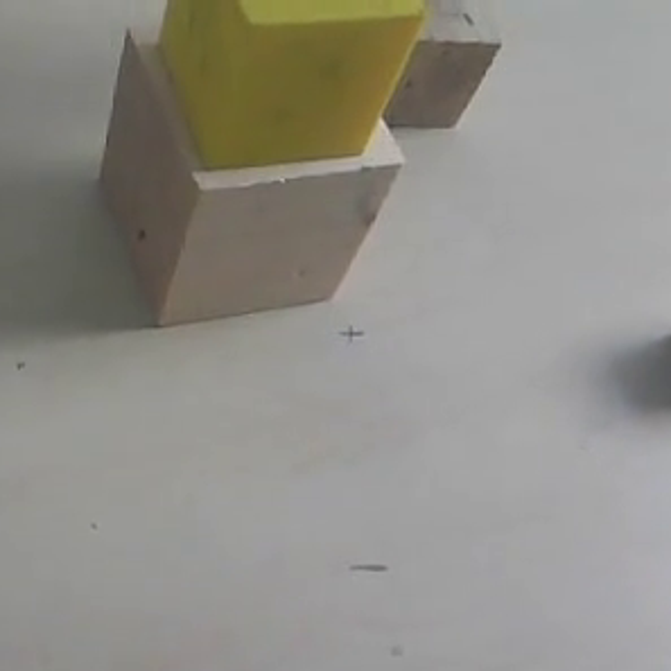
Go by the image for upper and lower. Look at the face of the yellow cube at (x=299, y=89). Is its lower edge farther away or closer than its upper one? farther away
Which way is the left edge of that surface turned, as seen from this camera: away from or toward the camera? toward
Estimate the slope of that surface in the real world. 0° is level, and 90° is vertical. 89 degrees
